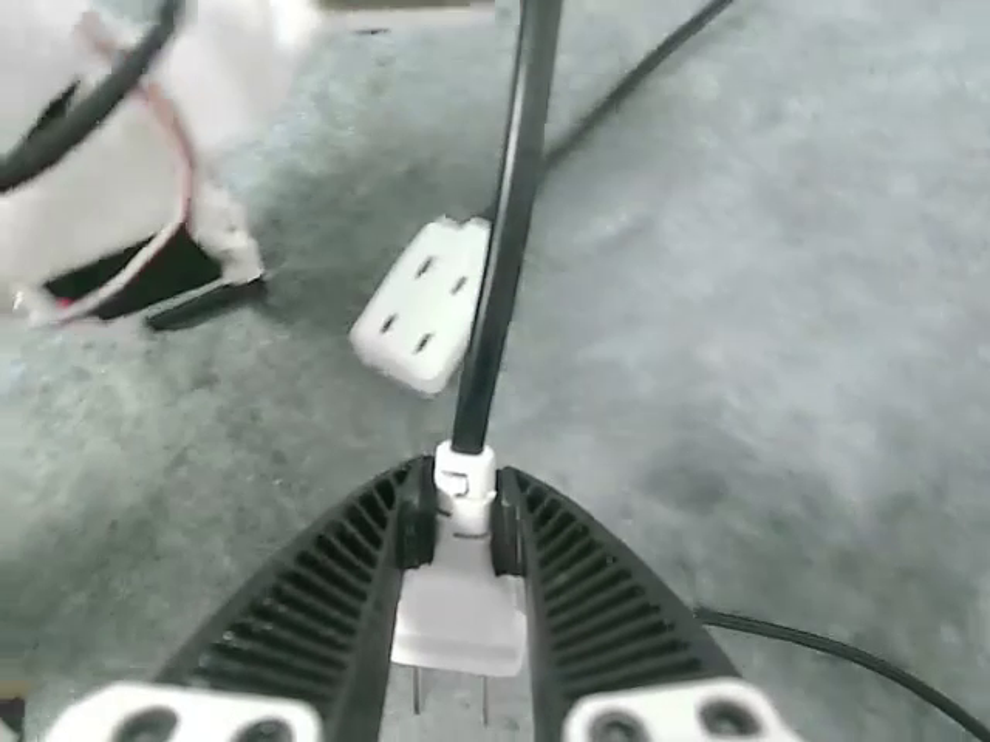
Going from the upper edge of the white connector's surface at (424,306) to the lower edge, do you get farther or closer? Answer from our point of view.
Closer

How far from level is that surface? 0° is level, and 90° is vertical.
7 degrees

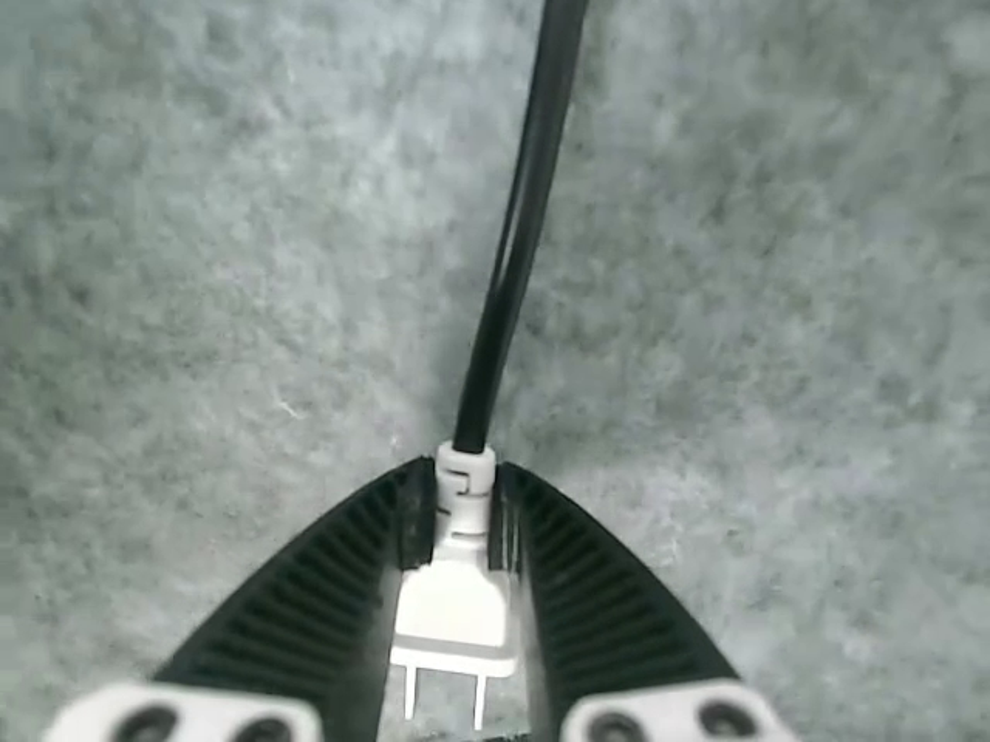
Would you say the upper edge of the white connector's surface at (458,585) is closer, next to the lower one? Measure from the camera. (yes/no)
Yes

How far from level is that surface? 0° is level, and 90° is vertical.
10 degrees

